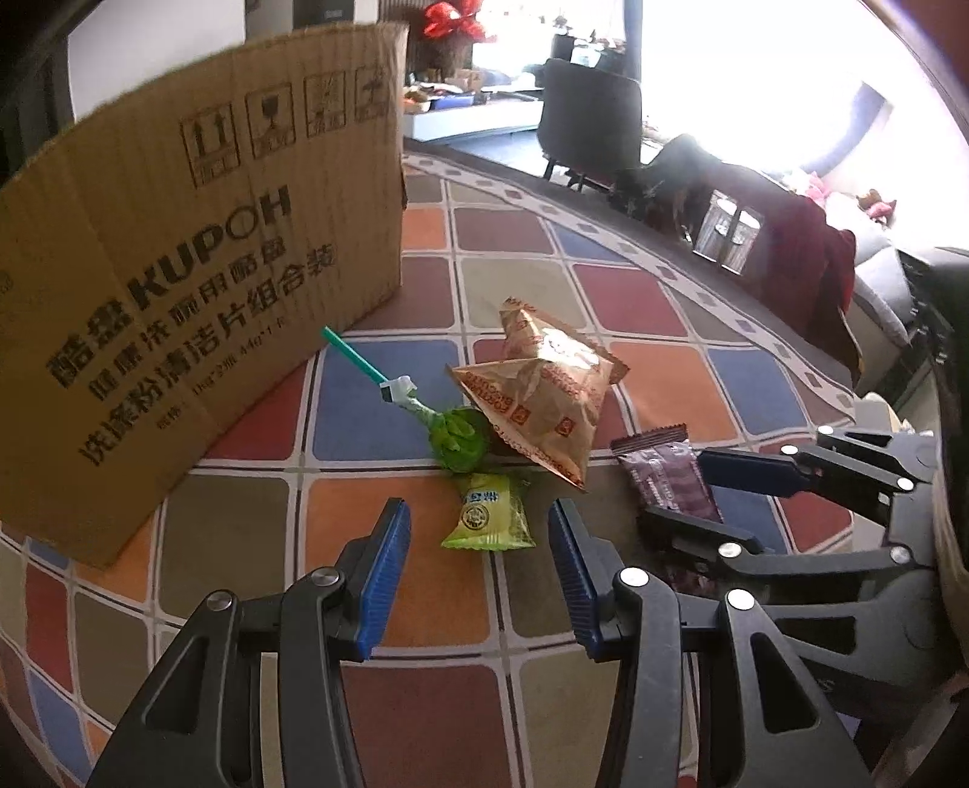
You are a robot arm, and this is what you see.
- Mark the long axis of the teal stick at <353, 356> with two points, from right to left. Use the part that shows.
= <384, 383> and <322, 329>
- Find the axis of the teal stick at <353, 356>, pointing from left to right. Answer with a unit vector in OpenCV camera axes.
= [0.70, 0.64, 0.31]
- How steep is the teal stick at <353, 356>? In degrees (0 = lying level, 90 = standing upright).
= 33 degrees
